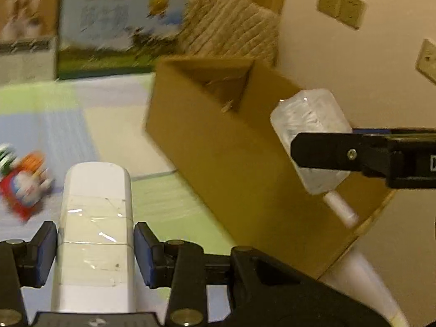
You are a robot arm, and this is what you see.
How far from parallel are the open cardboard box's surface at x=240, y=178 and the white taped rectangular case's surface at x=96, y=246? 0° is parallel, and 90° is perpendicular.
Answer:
86 degrees.
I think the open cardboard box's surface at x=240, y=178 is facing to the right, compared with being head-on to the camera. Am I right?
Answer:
No.
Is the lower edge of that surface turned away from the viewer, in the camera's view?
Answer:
Yes.
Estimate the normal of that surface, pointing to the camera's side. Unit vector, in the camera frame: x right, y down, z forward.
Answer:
x=-0.74, y=0.22, z=-0.64
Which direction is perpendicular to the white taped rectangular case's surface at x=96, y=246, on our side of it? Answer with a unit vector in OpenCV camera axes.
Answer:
x=0.27, y=-0.70, z=-0.66
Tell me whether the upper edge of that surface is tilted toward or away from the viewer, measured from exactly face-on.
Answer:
Away from the viewer.
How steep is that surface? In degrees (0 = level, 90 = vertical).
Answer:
7 degrees.
